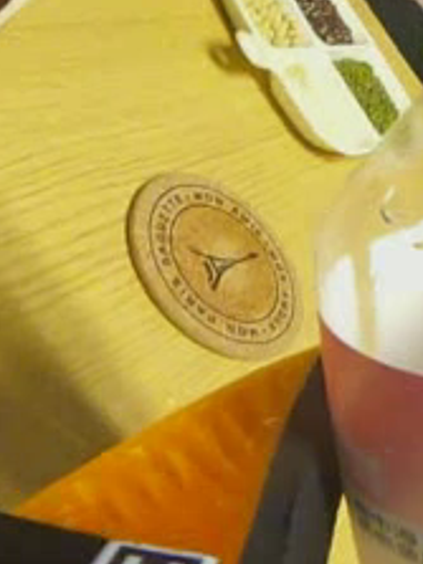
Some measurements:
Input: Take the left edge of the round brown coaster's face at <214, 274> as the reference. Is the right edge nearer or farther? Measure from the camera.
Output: farther
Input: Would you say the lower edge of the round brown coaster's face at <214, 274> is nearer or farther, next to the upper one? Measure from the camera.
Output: nearer
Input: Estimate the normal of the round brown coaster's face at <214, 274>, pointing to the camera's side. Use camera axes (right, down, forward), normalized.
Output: [0.61, -0.43, -0.67]
